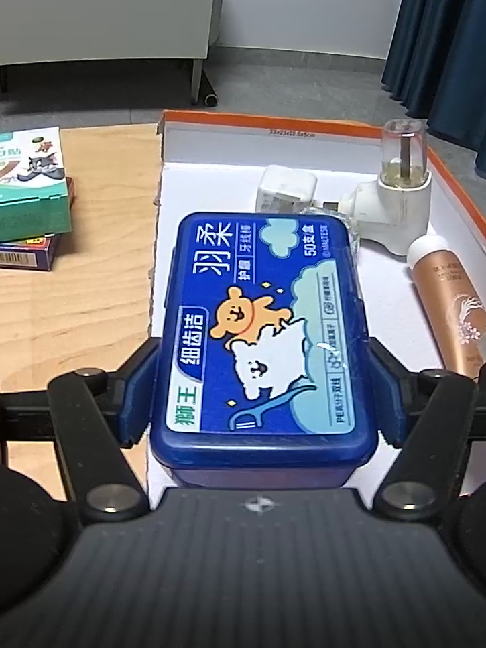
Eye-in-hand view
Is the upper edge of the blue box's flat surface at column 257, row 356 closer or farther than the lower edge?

farther

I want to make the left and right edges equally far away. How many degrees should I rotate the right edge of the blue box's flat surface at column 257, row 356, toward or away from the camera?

turn it toward the camera by 1 deg

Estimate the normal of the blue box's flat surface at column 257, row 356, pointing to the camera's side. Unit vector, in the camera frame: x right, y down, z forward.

[0.00, -0.57, -0.82]

